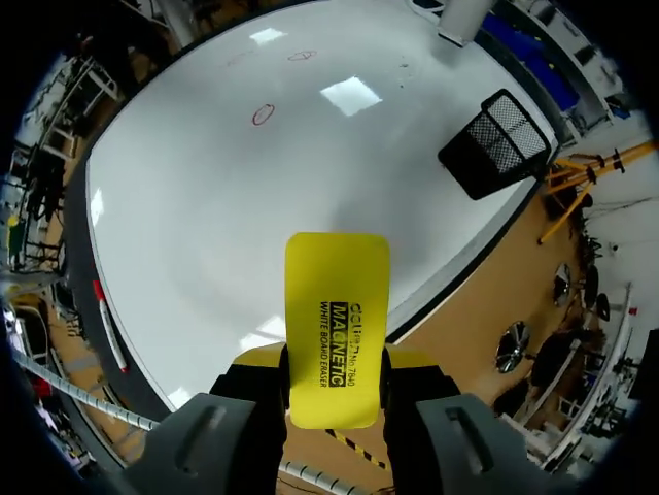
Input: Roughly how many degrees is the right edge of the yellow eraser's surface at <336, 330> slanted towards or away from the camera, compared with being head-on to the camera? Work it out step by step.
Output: Normal (right, down, forward): (0.03, -0.09, -1.00)
Result: away by 4°
